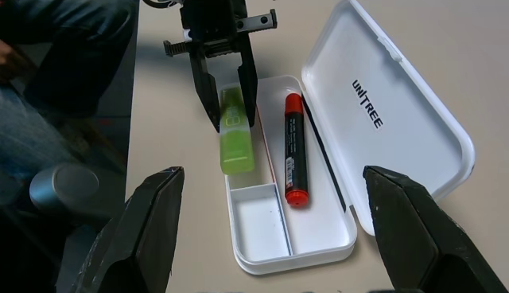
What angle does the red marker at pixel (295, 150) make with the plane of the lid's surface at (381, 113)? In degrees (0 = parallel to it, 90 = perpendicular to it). 10 degrees
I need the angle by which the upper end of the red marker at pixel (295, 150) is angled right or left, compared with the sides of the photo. left by 2 degrees
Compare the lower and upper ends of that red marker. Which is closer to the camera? the lower end
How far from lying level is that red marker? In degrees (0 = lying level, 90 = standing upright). 0 degrees
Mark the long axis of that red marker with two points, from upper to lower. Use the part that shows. (293, 93) and (297, 206)
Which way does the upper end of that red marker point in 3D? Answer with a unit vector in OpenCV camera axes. (0.06, -0.74, 0.67)
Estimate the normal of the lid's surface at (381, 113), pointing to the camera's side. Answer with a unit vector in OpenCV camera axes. (-0.94, -0.12, -0.32)
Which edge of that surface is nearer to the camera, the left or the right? the right edge
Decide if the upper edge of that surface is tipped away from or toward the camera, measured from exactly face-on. away from the camera
